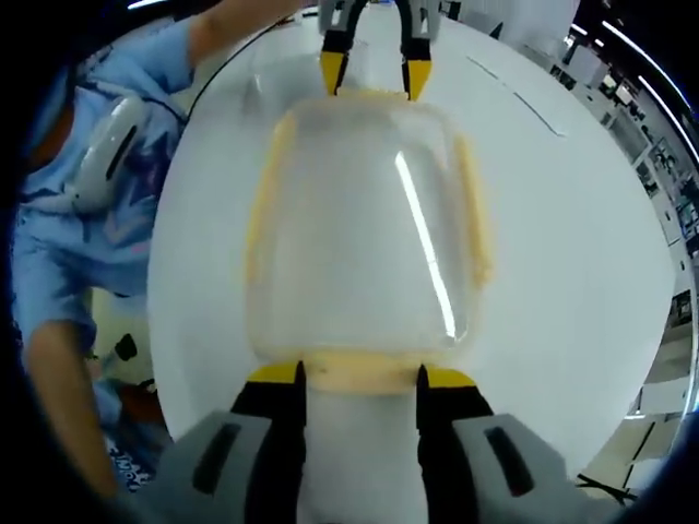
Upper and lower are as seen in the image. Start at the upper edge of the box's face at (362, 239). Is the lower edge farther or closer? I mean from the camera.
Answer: closer
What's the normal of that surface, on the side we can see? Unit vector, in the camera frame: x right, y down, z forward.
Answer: x=-0.03, y=-0.34, z=-0.94
